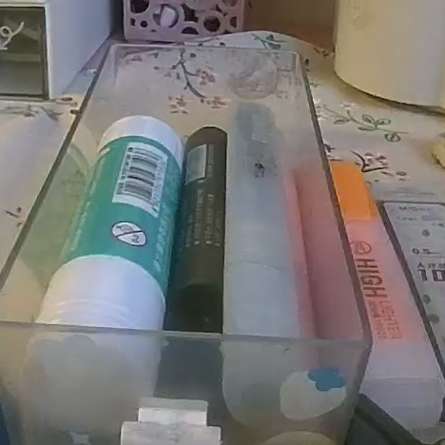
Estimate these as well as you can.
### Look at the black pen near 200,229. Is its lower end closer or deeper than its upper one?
closer

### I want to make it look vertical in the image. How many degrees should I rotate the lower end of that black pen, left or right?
turn it right by 5 deg

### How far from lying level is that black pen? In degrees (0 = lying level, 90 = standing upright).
1 deg

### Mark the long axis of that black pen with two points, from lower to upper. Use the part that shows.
192,332 and 208,126

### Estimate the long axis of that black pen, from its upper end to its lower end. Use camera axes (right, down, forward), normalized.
x=-0.02, y=0.54, z=-0.84

